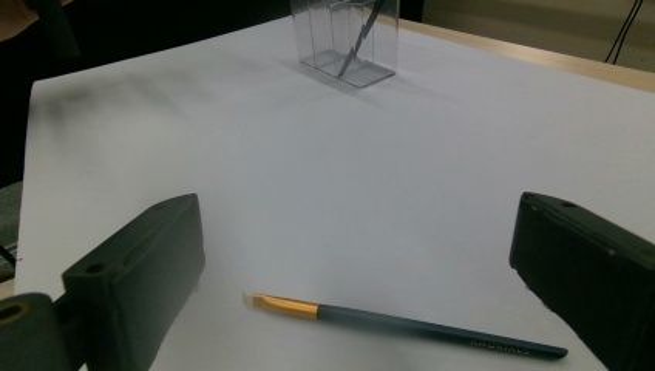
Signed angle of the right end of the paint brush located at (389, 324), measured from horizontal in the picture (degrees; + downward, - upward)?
10
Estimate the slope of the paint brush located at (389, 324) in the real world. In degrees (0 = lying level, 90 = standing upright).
1°
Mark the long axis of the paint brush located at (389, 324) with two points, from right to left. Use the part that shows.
(568, 356) and (243, 298)
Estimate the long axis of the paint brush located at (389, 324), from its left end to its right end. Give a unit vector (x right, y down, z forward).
(0.97, 0.09, -0.22)
